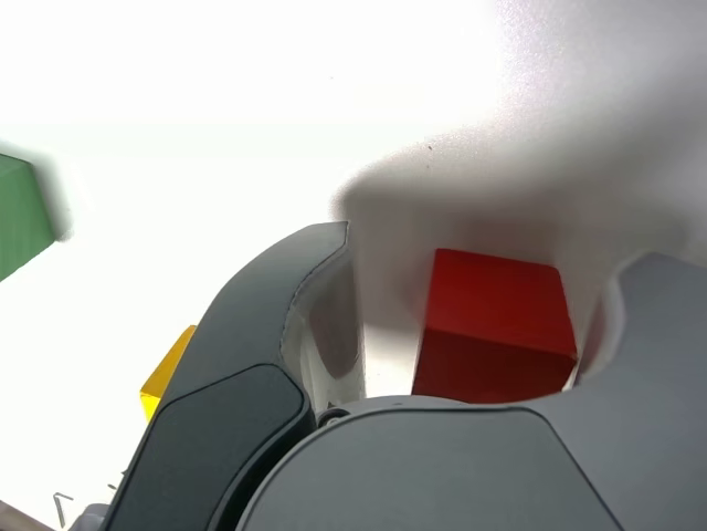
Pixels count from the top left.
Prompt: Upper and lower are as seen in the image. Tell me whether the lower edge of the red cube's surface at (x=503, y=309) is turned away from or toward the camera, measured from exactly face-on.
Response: toward the camera

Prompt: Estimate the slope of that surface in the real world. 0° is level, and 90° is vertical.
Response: 89 degrees

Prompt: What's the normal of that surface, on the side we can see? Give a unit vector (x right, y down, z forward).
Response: (0.06, -0.80, -0.60)

